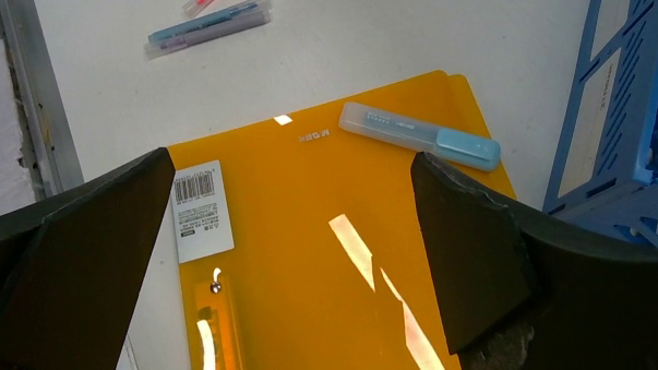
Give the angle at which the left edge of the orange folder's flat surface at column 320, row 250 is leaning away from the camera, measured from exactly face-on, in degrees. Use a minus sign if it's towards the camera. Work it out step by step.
Normal (right, down, forward): x=-0.07, y=-0.25, z=-0.97
Result: 5
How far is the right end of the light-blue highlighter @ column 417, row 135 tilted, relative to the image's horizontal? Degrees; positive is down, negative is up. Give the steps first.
Ends: right column 499, row 159; left column 341, row 113
Result: 16
